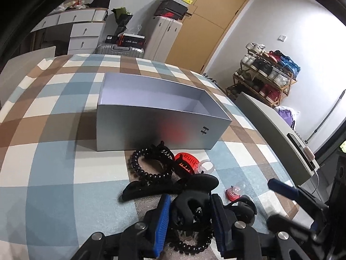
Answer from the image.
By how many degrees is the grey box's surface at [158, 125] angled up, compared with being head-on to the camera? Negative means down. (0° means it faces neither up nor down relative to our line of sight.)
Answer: -40
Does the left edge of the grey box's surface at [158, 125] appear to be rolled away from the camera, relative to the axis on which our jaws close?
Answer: no
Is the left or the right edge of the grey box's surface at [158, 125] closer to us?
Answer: the left edge
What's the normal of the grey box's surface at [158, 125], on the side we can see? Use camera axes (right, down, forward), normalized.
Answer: x=0.29, y=0.65, z=-0.70
